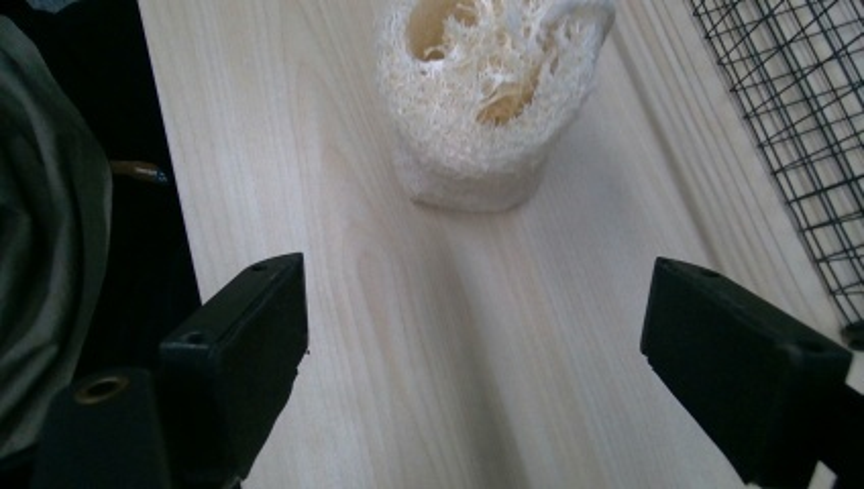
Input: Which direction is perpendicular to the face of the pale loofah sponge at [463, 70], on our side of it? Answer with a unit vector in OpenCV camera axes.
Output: (-0.25, -0.12, -0.96)
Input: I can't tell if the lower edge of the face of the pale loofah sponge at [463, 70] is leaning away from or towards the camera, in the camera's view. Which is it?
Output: Towards
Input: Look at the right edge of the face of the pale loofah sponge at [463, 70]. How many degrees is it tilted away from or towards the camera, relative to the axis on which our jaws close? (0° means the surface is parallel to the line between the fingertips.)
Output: Towards by 15°
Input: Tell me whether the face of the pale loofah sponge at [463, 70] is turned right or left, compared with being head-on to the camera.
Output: Left
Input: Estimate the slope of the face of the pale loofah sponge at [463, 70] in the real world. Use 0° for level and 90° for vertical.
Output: 12°
